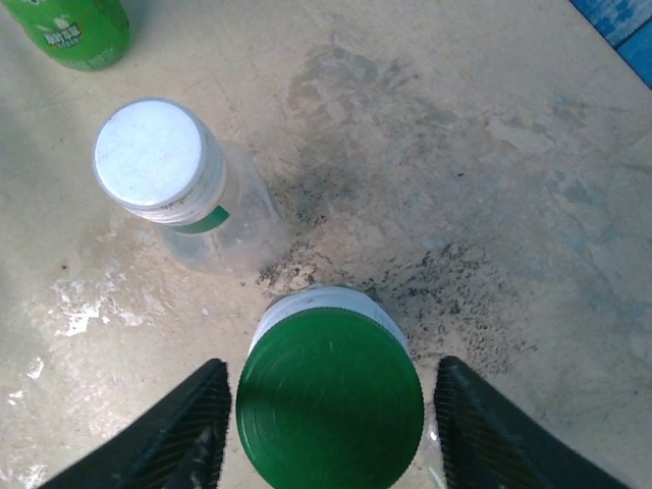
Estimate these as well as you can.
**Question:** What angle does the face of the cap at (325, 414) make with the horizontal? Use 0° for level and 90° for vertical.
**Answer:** 11 deg

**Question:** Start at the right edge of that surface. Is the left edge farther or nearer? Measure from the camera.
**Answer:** farther

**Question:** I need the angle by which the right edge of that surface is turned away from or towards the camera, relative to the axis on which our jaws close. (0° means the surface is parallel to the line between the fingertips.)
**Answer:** 7 deg towards

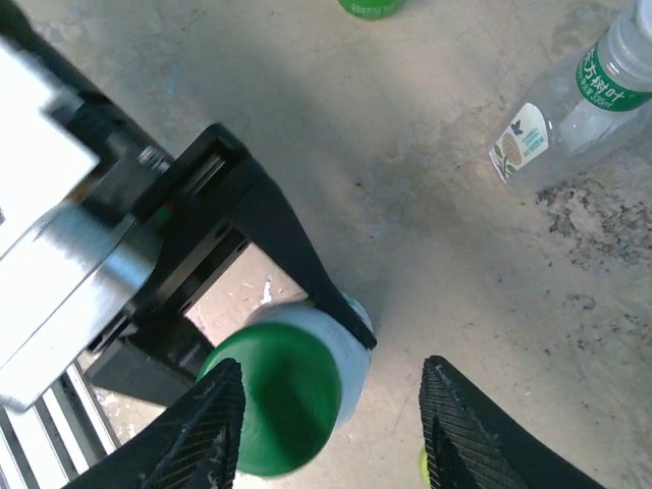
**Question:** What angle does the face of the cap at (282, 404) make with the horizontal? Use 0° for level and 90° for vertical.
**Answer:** 4 deg

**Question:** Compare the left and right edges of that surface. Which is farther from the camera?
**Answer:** left

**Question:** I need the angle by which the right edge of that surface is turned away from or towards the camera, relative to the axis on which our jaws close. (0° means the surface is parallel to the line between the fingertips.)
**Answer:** 5 deg towards

